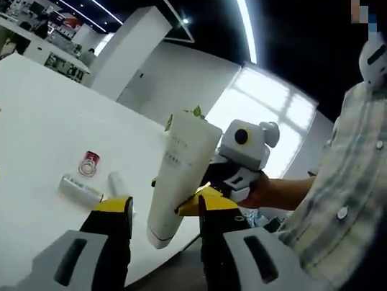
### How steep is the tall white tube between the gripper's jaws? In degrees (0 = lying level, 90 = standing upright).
68°

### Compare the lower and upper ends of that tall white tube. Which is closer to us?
Upper

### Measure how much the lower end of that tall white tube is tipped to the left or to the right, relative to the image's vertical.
20° left

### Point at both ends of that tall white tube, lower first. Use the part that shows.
[151, 246] and [198, 116]

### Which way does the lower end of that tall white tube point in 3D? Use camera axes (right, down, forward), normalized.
[-0.29, 0.91, 0.29]

